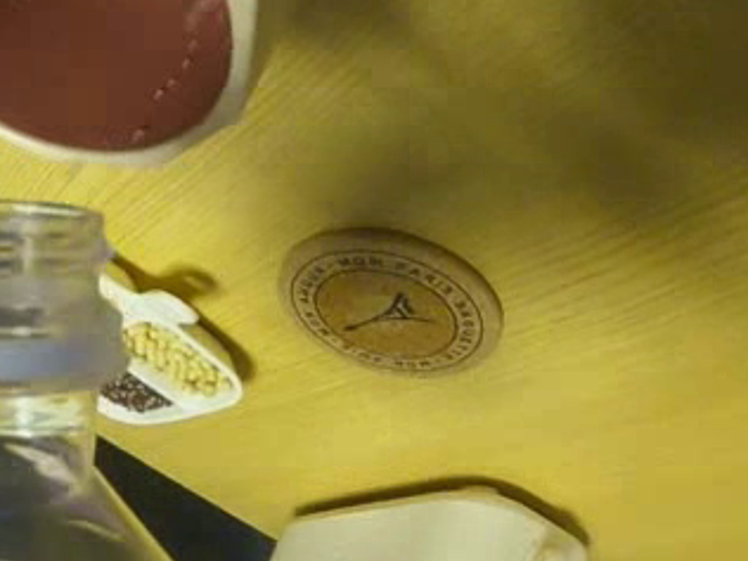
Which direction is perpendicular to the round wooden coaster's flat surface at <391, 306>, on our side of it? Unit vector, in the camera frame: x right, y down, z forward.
x=-0.28, y=0.75, z=-0.61
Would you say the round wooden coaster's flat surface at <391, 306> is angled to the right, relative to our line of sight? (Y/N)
N
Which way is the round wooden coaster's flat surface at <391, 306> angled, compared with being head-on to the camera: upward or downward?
Down
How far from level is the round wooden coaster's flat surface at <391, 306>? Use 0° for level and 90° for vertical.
2°
